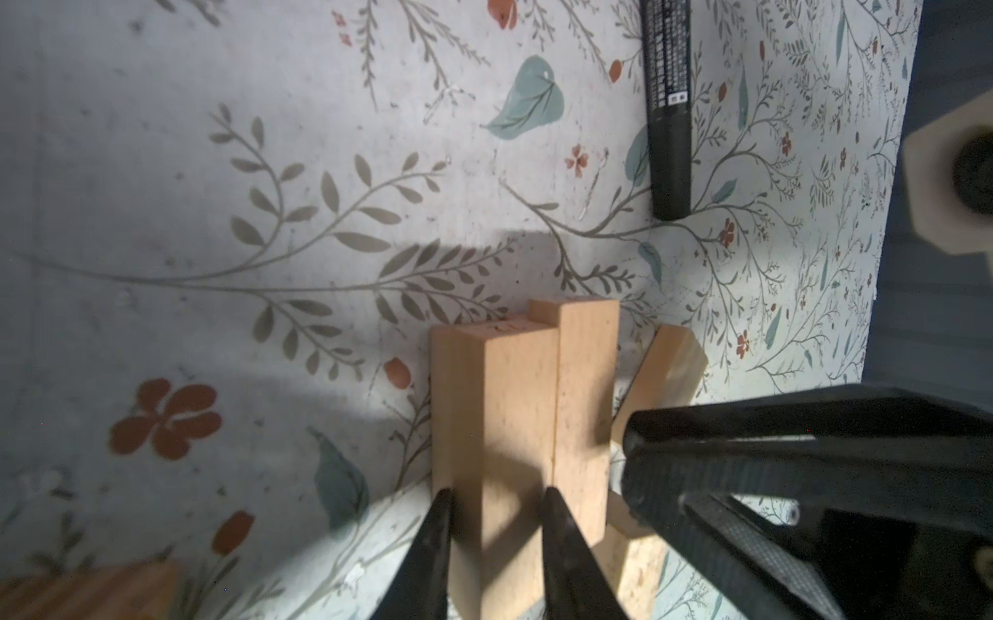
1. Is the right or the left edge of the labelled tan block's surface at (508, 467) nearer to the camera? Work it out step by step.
Normal (right, down, forward): (0.54, 0.12, -0.84)
Result: Left
